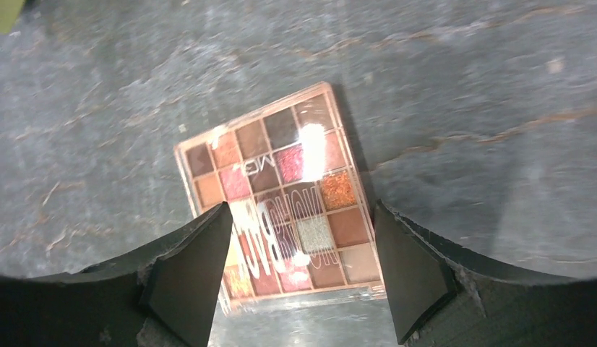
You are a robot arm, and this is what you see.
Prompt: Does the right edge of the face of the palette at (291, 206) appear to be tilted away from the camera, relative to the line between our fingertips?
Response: nope

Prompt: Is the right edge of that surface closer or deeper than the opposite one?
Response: closer

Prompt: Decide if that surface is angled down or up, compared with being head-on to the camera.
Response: down

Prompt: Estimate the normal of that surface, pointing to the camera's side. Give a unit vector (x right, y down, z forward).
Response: (-0.40, 0.10, -0.91)

